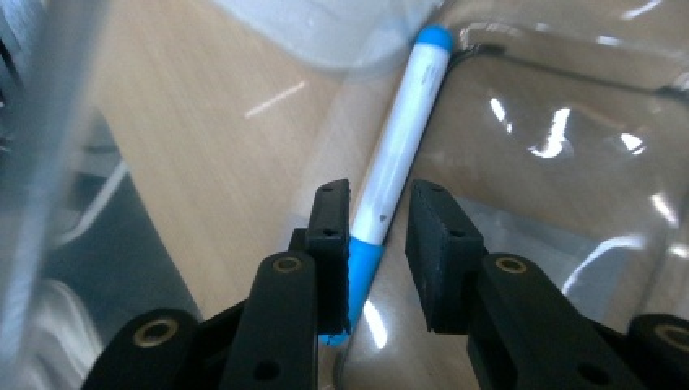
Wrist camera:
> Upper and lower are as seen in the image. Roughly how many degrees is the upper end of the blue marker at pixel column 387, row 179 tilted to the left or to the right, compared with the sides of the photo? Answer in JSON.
{"direction": "right", "degrees": 18}
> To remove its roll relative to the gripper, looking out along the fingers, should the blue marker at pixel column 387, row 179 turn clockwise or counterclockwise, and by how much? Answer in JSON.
{"turn": "CCW", "degrees": 17}
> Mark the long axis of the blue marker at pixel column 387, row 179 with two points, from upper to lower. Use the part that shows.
column 436, row 25 and column 341, row 323
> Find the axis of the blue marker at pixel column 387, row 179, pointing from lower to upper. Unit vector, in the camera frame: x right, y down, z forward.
[0.30, -0.95, -0.09]
